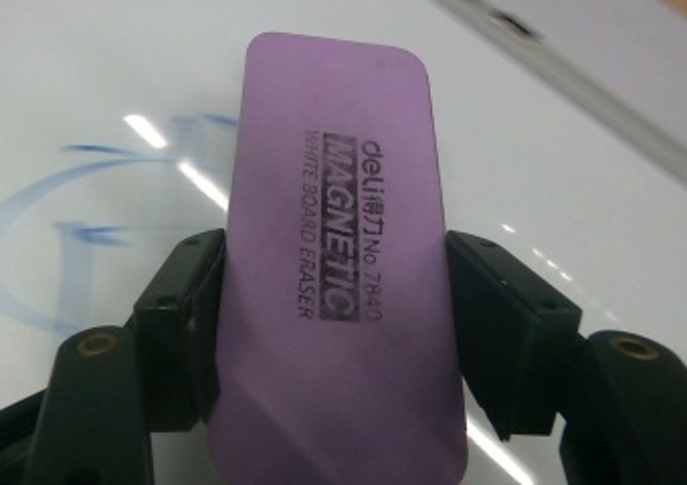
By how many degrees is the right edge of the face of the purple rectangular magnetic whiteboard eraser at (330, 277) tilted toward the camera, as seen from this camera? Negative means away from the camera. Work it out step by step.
Normal (right, down, forward): x=0.19, y=-0.28, z=-0.94
Result: -10
